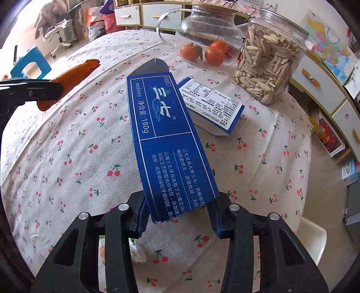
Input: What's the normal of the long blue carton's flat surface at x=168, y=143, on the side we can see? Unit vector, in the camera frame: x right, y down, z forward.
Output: x=0.16, y=-0.36, z=-0.92
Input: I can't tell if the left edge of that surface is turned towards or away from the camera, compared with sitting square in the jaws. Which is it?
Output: towards
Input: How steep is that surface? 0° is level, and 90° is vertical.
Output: 8°
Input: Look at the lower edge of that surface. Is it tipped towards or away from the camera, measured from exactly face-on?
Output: towards
